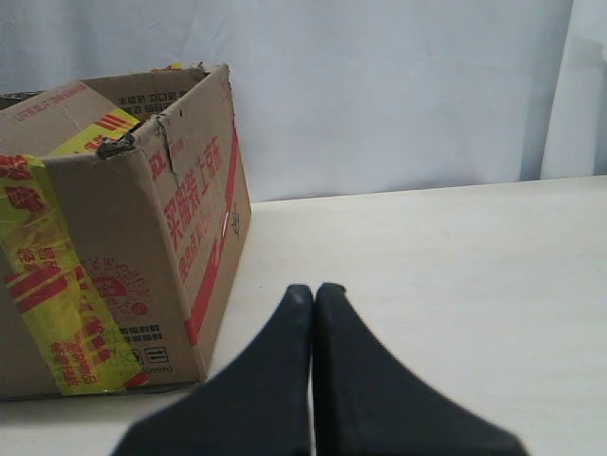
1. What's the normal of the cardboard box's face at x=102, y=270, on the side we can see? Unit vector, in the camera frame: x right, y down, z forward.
[0.14, 0.48, -0.86]
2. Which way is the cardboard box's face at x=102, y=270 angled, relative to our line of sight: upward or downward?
Down
